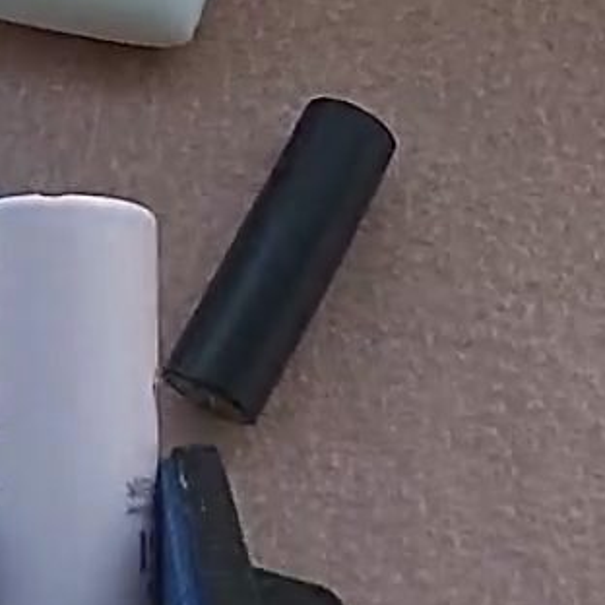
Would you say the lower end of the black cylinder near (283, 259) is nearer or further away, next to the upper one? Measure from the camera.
Nearer
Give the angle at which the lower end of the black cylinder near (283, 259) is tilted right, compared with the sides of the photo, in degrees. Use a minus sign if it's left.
-29
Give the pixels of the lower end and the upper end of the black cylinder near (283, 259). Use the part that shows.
(201, 407) and (363, 110)
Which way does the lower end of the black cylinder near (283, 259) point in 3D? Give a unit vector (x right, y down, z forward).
[-0.45, 0.84, -0.31]
